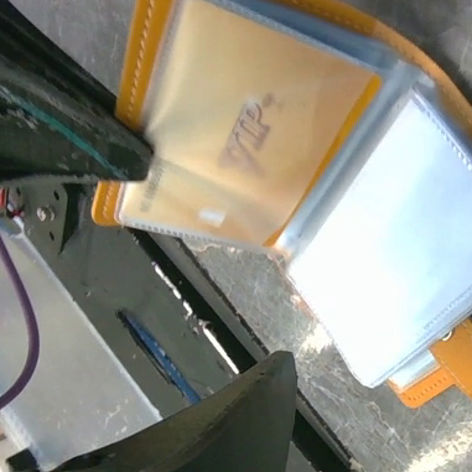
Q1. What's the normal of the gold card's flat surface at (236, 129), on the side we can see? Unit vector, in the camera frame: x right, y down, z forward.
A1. (0.08, 0.76, -0.65)

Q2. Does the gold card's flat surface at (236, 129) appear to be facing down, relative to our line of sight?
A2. yes

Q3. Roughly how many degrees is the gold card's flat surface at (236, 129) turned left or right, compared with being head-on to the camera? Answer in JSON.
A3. {"direction": "right", "degrees": 5}

